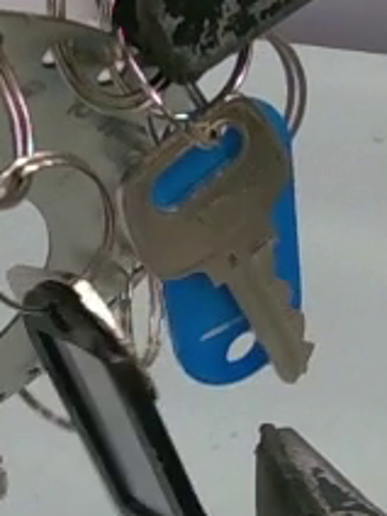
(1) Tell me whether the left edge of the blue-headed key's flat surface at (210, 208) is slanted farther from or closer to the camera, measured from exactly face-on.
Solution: closer
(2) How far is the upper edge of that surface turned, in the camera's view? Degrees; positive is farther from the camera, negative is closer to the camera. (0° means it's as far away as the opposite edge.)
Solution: -17
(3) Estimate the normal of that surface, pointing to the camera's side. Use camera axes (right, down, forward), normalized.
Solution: [0.41, 0.30, -0.86]
